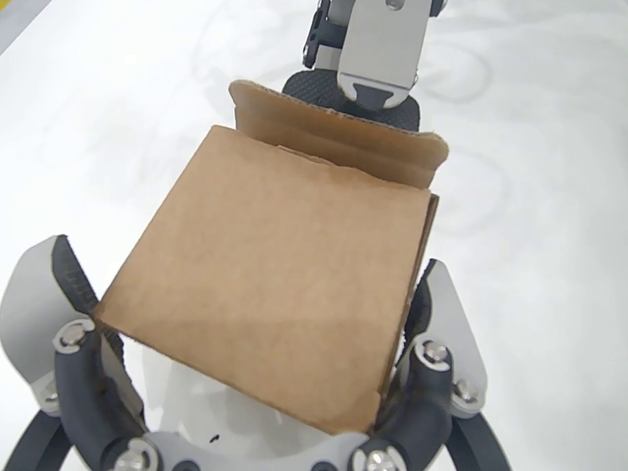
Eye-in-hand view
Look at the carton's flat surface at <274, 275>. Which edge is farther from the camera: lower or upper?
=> the upper edge
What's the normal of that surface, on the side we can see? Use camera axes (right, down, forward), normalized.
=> (0.13, -0.48, -0.87)
